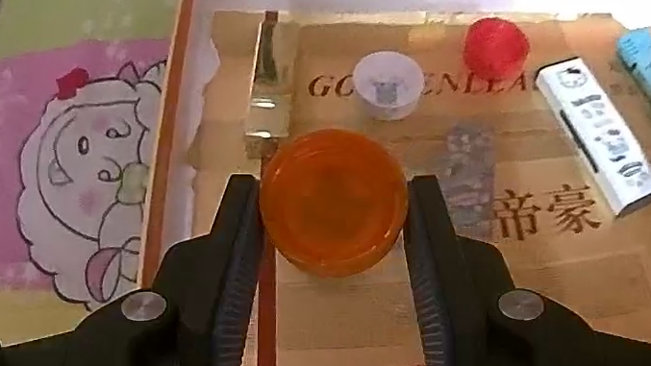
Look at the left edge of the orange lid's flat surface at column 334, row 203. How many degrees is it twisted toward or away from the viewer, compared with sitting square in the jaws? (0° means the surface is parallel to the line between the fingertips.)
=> 3 degrees toward
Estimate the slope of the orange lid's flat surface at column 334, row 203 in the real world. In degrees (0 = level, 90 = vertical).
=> 13 degrees
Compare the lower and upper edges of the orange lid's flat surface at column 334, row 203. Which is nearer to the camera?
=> lower
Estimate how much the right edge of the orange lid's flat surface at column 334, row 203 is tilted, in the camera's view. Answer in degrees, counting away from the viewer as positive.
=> 4
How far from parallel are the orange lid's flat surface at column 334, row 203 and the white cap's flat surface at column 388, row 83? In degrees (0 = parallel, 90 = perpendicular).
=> 11 degrees
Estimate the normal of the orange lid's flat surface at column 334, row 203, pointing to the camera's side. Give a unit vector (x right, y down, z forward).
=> x=0.05, y=-0.29, z=-0.96
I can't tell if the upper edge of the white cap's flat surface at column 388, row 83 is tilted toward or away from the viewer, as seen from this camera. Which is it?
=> away
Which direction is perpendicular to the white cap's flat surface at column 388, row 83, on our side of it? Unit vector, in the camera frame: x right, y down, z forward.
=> x=-0.01, y=-0.45, z=-0.89
